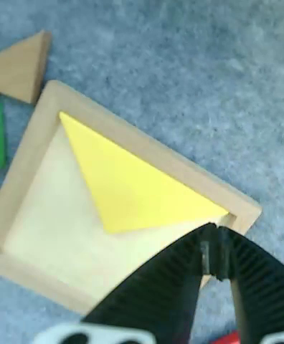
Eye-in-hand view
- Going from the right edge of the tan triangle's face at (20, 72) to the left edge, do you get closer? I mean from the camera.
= No.
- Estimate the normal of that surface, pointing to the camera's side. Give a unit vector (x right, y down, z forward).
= [-0.20, 0.37, -0.91]
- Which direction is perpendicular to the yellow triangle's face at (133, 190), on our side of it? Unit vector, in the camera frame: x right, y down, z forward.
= [-0.26, 0.34, -0.90]
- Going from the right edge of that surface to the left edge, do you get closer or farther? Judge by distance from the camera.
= Farther.
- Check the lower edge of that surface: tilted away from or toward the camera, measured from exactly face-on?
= Away.
